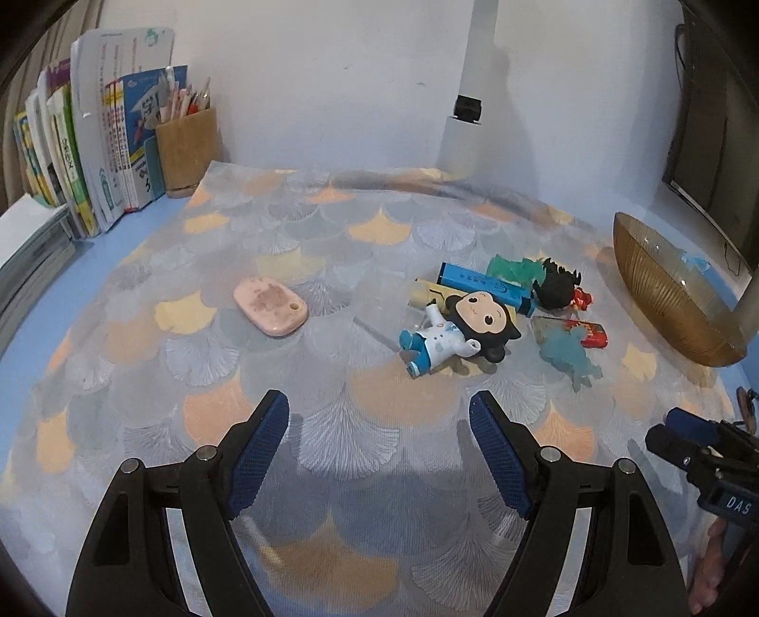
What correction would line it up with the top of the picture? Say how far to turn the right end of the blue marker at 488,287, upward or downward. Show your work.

Ends: right 536,304; left 440,271
Result: turn it 19 degrees up

